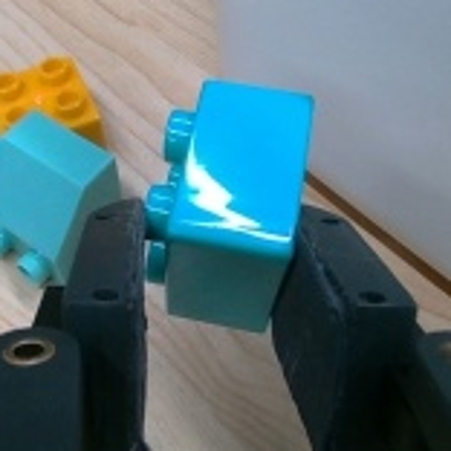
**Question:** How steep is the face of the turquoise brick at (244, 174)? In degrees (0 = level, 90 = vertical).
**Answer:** 8°.

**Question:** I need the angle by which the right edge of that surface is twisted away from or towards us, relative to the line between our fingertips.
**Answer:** 2° towards.

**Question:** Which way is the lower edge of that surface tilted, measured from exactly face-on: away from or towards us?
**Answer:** Towards.

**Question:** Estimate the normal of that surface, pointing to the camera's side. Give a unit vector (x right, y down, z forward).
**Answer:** (0.07, -0.45, -0.89)

